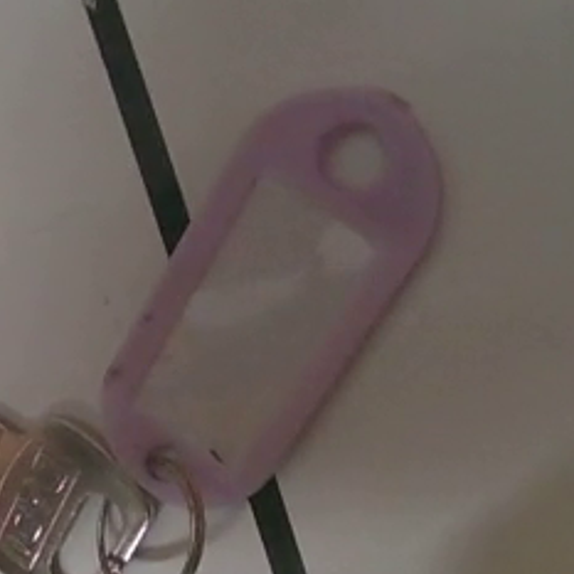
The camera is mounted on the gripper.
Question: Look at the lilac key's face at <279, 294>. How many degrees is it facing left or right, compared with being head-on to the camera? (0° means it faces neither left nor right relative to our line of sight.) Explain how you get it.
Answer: Normal (right, down, forward): (-0.29, 0.05, -0.95)
Result: left by 18 degrees

